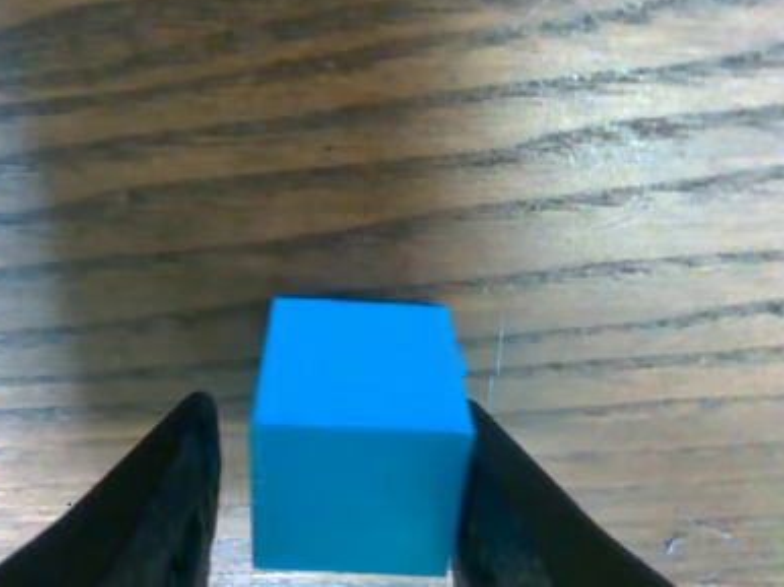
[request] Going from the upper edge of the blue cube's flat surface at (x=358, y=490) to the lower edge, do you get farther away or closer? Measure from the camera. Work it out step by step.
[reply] Normal (right, down, forward): x=0.05, y=0.45, z=-0.89
Result: Farther away.
